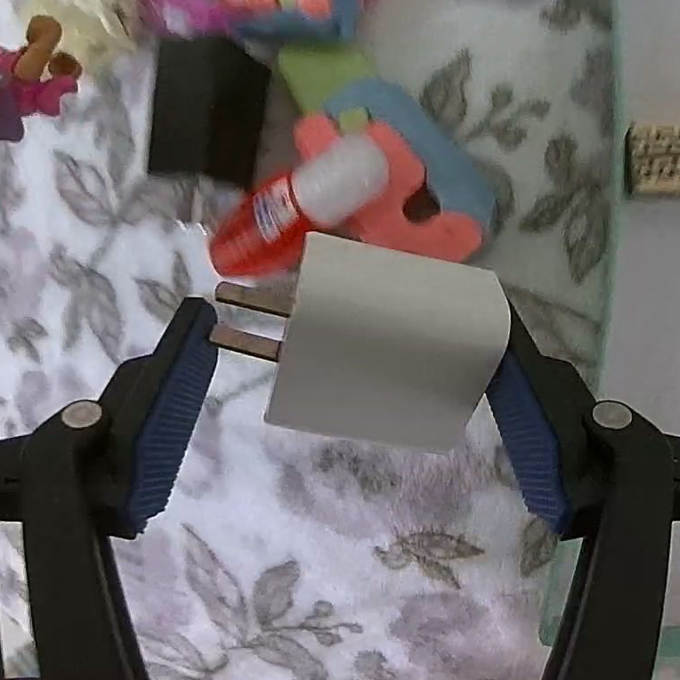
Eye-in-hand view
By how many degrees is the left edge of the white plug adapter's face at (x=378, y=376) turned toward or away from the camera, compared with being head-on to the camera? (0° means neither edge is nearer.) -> Away by 3 degrees
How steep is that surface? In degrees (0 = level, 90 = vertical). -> 40 degrees
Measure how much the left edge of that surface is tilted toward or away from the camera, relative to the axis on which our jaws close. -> Away by 6 degrees
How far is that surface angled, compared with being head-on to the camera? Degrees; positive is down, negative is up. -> 44
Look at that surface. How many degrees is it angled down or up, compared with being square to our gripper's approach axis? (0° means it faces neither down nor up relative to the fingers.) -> Down by 7 degrees
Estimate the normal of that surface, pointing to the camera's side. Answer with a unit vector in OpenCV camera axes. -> x=-0.10, y=0.64, z=-0.76
